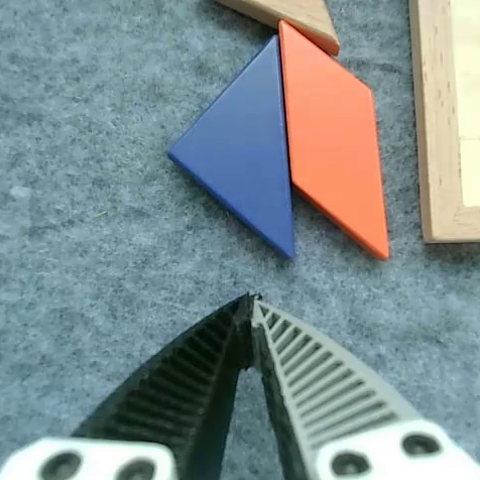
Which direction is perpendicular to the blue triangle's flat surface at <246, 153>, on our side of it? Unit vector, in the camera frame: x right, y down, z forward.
[-0.08, -0.12, -0.99]
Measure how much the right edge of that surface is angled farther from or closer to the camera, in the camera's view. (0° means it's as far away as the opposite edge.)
Closer by 4 degrees.
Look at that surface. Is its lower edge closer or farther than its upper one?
Closer.
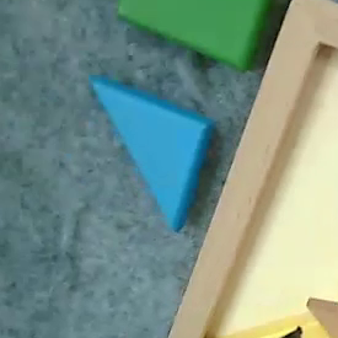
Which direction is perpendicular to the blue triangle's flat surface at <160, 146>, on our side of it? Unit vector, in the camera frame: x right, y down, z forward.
[-0.37, 0.22, -0.90]
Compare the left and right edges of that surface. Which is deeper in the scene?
Left.
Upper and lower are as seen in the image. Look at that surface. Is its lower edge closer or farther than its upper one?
Farther.
